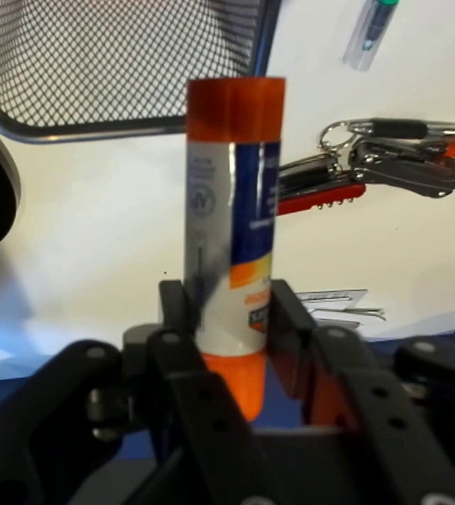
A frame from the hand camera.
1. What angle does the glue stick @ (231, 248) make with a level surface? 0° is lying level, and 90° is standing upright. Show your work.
Ends: upper (228, 78); lower (234, 418)
Axis, lower to upper (right, down, forward): [-0.02, -0.94, -0.33]
Up: [0.15, 0.85, -0.51]
Result: 40 deg
